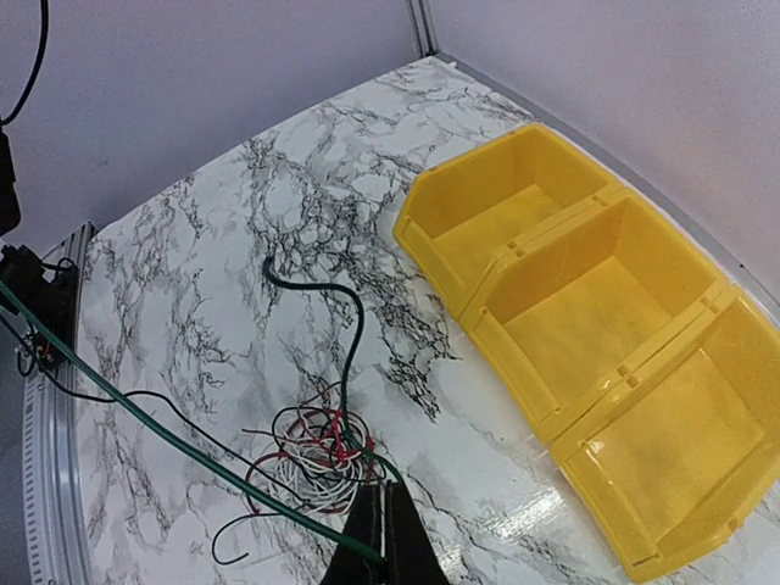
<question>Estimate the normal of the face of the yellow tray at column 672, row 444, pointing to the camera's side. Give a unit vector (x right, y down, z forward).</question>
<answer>[-0.21, -0.54, -0.81]</answer>
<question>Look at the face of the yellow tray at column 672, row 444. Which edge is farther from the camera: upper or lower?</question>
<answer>Upper.</answer>
